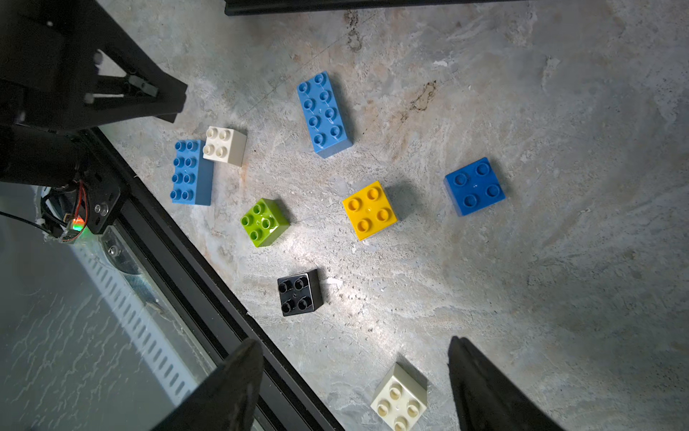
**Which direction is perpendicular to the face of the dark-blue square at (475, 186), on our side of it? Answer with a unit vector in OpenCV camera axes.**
(-0.27, 0.01, -0.96)

